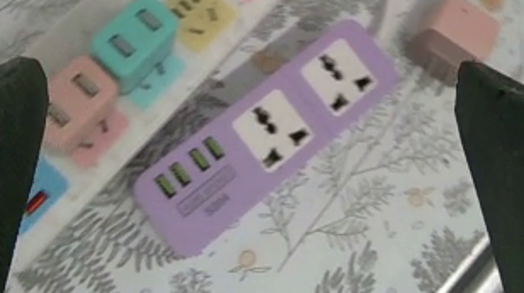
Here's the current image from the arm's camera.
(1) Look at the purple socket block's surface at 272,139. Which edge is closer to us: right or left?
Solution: left
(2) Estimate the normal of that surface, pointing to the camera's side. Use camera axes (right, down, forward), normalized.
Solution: [0.23, -0.10, -0.97]
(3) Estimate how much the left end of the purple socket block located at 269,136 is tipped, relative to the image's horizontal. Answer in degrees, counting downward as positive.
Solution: 39
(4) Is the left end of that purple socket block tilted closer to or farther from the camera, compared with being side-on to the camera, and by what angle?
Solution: closer by 16 degrees
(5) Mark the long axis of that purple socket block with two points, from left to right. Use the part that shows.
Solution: 154,227 and 380,47
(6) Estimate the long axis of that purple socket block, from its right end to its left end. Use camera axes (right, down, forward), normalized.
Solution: [-0.76, 0.60, -0.24]
